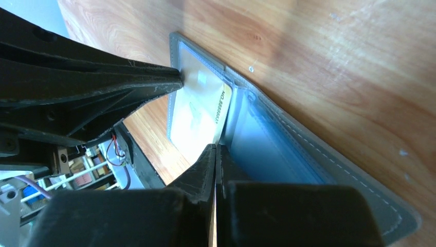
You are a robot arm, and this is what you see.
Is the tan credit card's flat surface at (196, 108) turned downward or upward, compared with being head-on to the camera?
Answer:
down
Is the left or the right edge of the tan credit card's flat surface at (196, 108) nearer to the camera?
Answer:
right
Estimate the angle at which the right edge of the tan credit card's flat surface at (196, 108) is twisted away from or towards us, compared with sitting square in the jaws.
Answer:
53 deg towards
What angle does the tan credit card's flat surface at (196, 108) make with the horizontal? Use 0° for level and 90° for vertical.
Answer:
5 deg
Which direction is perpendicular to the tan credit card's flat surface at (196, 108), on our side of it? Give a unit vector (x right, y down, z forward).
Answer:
x=-0.80, y=0.30, z=-0.52
